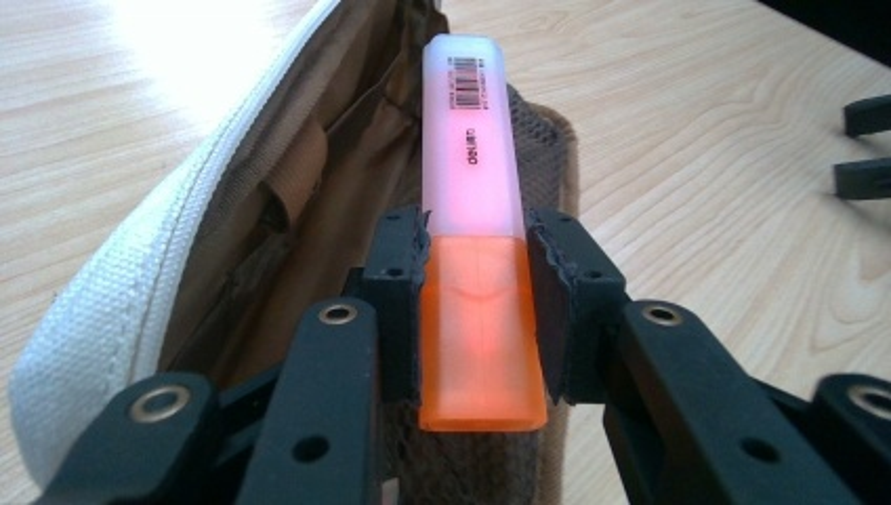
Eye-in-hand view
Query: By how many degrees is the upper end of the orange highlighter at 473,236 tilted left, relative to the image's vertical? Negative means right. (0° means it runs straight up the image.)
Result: 5
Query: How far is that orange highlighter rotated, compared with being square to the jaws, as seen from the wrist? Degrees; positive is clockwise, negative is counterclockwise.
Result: -4
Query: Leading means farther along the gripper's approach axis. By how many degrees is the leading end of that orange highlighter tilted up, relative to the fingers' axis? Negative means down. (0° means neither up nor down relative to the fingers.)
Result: 49
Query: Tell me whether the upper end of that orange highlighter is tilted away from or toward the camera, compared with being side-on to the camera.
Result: Away from the camera.
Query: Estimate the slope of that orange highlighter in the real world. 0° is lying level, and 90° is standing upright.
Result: 12 deg.
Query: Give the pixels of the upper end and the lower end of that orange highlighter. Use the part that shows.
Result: 454,35 and 491,432
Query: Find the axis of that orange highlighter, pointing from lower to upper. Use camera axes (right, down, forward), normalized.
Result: [-0.06, -0.91, 0.41]
